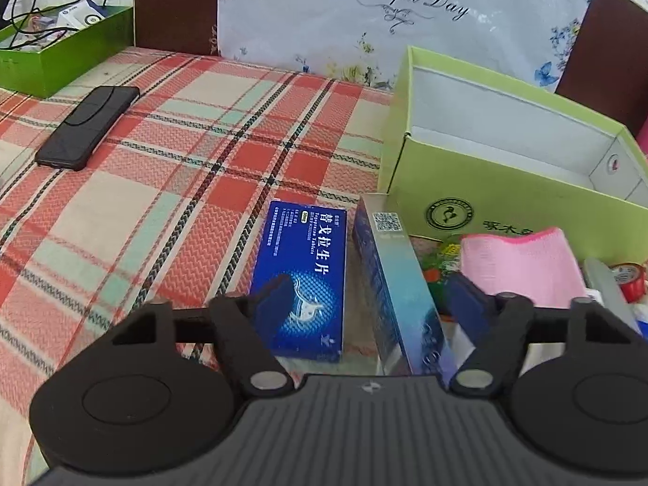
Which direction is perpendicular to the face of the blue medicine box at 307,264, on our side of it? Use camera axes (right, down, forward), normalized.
x=0.07, y=-0.64, z=-0.76
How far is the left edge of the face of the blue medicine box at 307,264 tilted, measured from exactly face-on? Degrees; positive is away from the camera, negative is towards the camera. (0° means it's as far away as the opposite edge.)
-3
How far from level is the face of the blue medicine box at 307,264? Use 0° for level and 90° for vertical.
3°
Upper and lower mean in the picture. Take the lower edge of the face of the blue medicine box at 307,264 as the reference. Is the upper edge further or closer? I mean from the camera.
Further
